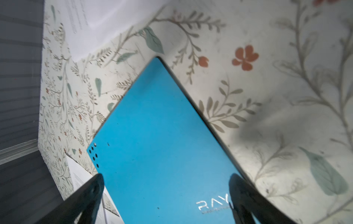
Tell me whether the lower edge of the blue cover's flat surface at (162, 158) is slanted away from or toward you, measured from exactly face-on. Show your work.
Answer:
Normal (right, down, forward): [-0.42, 0.22, -0.88]
Result: away
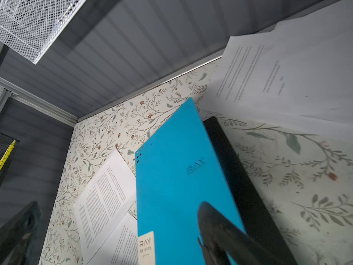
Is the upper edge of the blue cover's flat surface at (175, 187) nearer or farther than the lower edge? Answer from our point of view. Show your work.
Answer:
Normal (right, down, forward): [-0.71, -0.38, -0.59]
Result: farther
